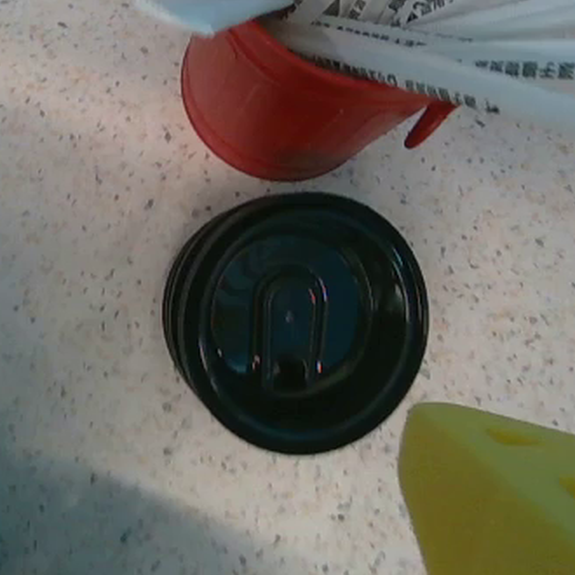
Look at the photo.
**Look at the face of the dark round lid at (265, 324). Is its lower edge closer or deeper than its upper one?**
deeper

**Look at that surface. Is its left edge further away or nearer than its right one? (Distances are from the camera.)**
nearer

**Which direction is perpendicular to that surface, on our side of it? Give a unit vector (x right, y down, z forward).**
[0.39, 0.12, -0.91]

